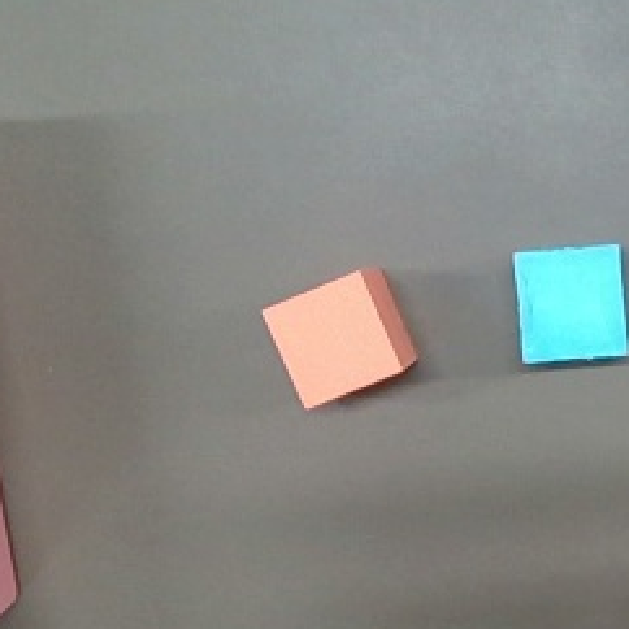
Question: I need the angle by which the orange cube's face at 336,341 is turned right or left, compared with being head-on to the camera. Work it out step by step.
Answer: Normal (right, down, forward): x=-0.24, y=0.06, z=-0.97
Result: Left by 13 deg.

